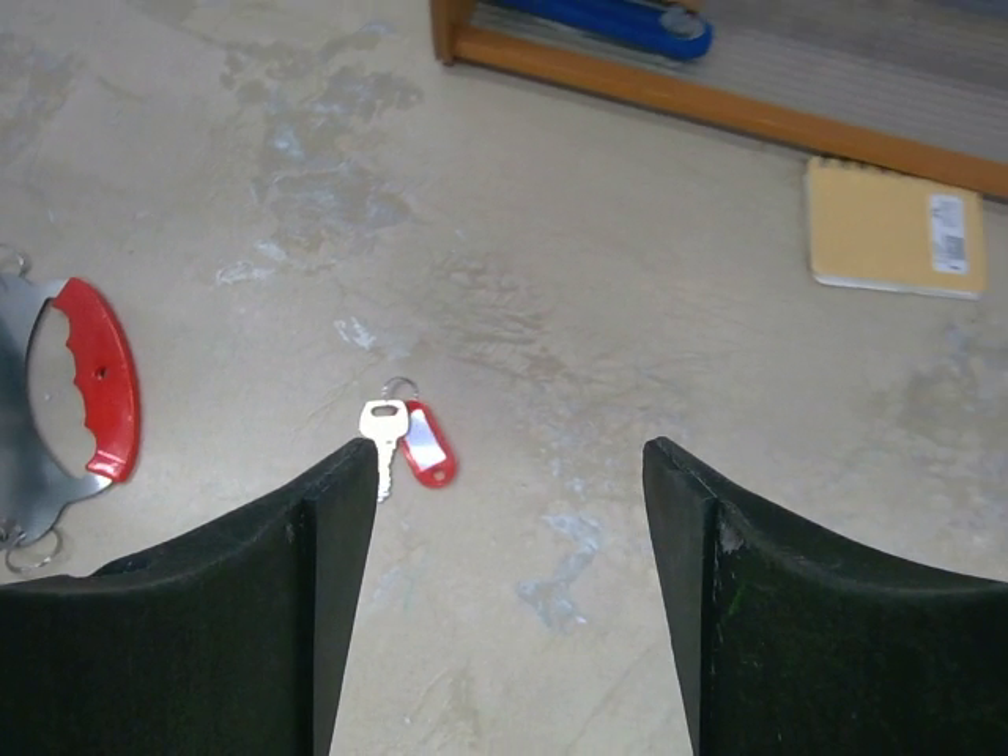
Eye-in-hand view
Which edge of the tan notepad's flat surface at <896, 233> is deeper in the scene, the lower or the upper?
upper

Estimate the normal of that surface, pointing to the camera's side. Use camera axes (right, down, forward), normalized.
[-0.01, -0.22, -0.97]

